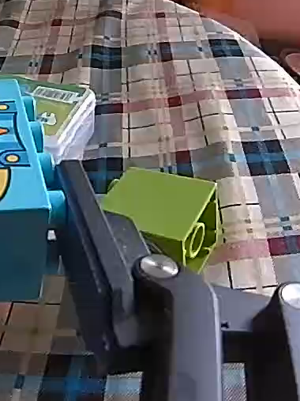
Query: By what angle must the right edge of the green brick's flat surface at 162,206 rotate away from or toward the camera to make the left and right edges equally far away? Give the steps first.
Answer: Normal (right, down, forward): (-0.06, -0.75, -0.66)
Result: Turn it away from the camera by 4 degrees.
